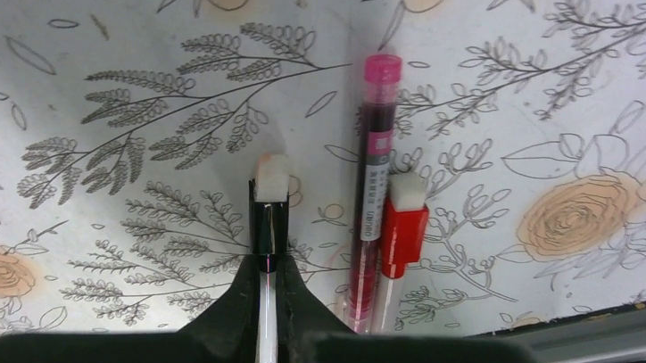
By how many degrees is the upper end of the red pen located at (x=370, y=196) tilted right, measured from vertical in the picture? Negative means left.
6
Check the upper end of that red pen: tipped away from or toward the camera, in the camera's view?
Toward
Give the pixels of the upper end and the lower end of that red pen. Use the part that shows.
(x=384, y=54) and (x=356, y=332)
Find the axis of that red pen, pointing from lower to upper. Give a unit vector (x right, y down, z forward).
x=0.00, y=-0.82, z=-0.57
